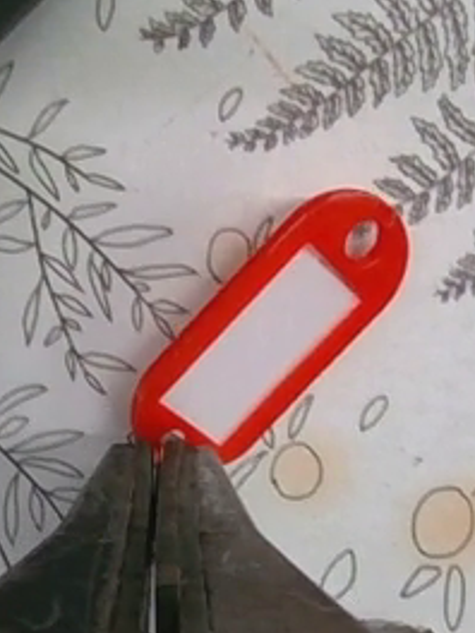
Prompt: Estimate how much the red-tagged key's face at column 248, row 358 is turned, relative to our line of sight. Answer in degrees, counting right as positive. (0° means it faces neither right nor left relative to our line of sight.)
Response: 10

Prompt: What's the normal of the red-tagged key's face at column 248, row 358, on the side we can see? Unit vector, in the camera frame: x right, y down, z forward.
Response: (0.16, 0.07, -0.99)

